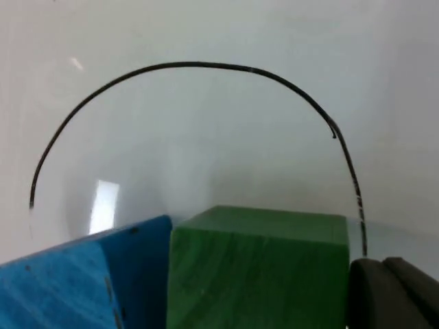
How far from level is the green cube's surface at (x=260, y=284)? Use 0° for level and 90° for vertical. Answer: 2 degrees.
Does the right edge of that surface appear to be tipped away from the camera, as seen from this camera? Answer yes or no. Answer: No.
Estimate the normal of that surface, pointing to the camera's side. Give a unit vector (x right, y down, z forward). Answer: x=-0.30, y=-0.02, z=-0.95
